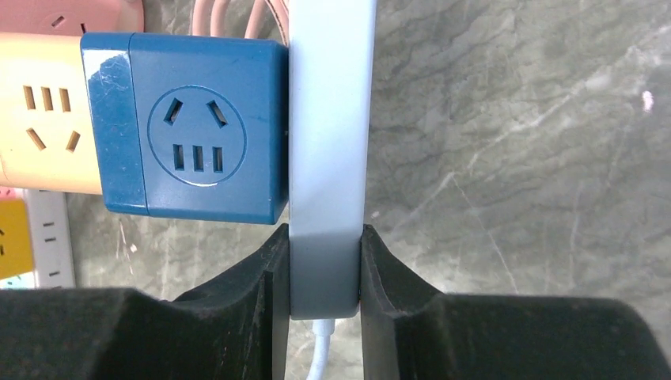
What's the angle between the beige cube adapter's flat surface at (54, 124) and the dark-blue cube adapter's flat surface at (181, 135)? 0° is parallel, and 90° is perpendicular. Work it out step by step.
Normal (right, down, forward): [-0.10, 0.29, -0.95]
Other normal: [-0.07, 0.29, -0.95]
Result: 2°
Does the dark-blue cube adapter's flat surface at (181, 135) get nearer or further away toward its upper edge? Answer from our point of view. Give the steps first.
Normal (right, down, forward): [-0.07, 0.29, -0.95]
Result: Nearer
